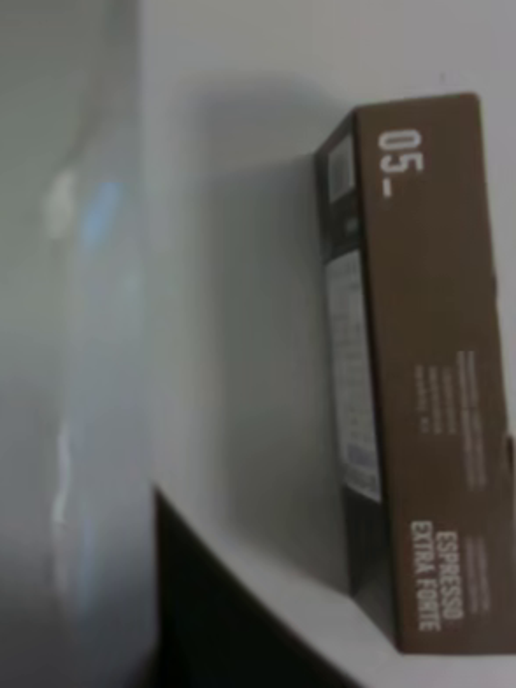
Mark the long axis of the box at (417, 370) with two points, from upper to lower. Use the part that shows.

(397, 101) and (439, 654)

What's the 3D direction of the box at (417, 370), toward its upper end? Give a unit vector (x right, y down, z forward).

x=-0.05, y=-1.00, z=-0.01

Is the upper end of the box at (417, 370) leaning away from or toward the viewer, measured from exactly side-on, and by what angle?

2° toward the viewer

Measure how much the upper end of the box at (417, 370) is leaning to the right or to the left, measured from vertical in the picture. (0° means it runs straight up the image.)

4° to the left

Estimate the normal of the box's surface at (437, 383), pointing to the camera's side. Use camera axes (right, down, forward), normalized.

x=0.07, y=0.01, z=-1.00

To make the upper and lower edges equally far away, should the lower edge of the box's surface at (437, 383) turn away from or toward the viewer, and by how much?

Turn it 2° toward the viewer

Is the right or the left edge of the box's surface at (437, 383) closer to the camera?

The left edge

